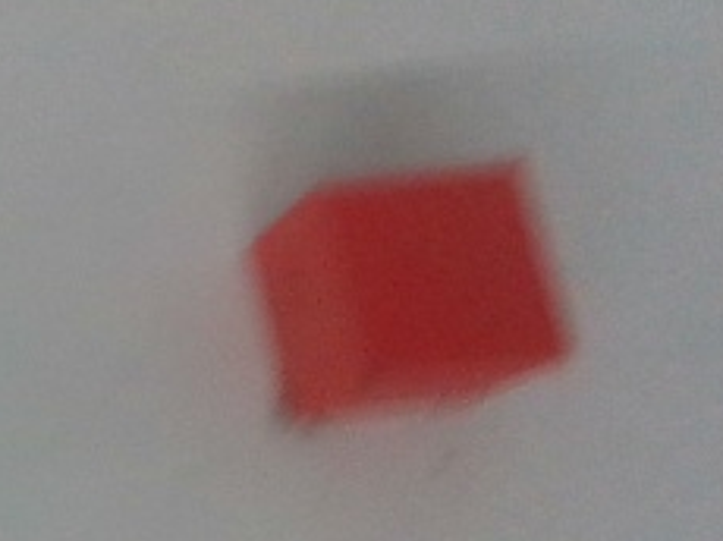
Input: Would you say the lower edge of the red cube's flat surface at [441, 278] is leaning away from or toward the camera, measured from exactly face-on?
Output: toward
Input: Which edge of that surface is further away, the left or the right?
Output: right
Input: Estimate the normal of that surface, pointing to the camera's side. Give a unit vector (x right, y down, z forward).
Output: (0.35, -0.20, -0.92)
